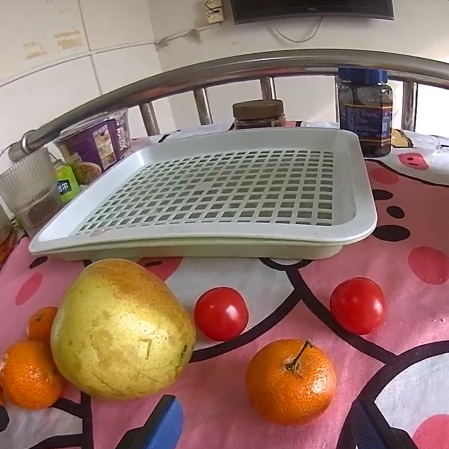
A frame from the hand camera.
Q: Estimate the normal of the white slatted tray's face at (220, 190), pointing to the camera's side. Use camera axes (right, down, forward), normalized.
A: (-0.20, -0.83, -0.51)
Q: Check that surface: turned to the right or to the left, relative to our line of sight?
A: Left
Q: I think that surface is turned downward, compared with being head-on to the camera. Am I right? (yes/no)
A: No
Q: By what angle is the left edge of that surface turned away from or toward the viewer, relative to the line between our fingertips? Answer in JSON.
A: {"direction": "away", "degrees": 7}
